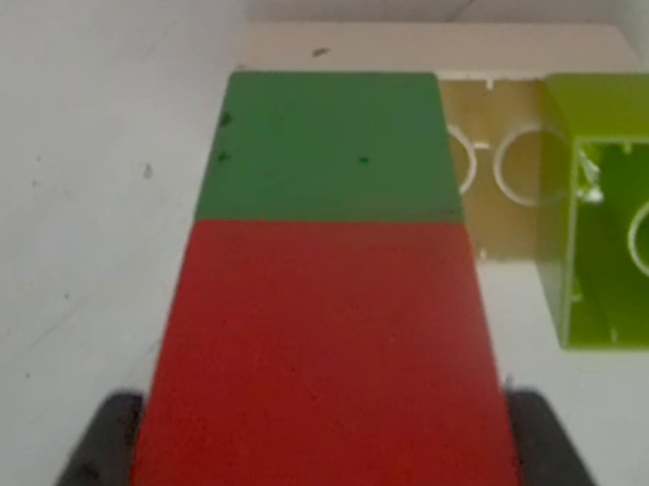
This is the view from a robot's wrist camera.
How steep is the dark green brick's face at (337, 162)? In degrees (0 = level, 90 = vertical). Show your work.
Normal (right, down, forward): (0.01, -0.83, -0.55)
Up: (-0.03, 0.55, -0.84)
Result: 89°

